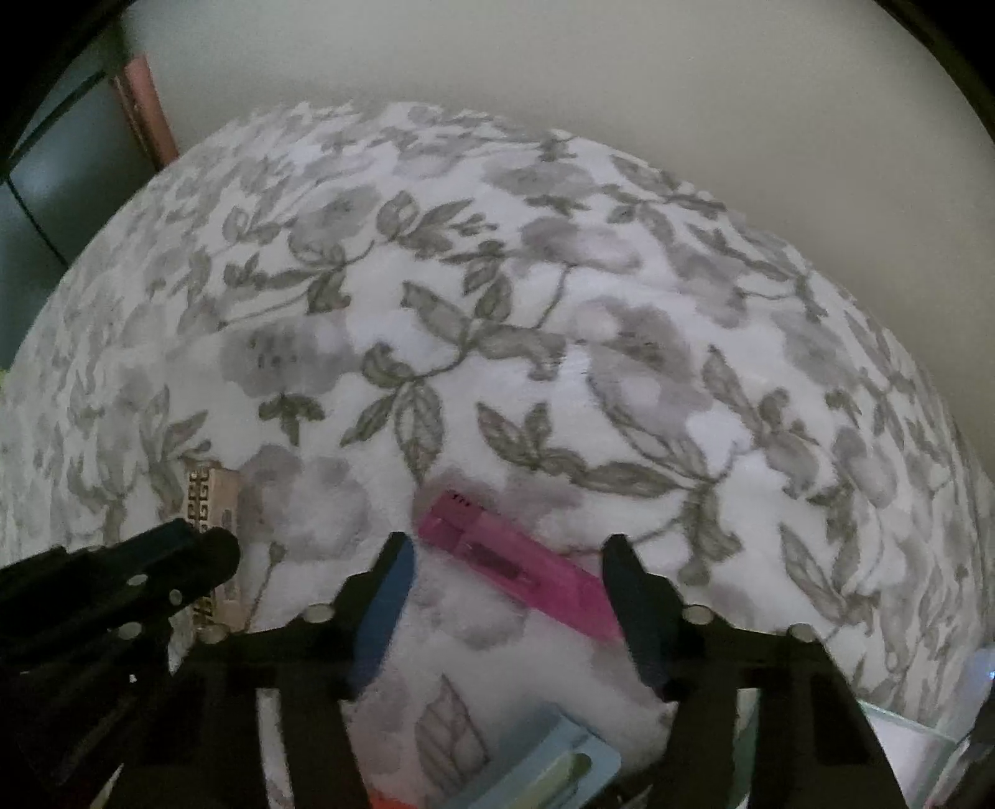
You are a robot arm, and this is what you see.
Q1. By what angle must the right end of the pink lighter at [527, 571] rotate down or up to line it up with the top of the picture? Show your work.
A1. Ends: right [626, 630]; left [431, 506]
Result: turn it 32° up

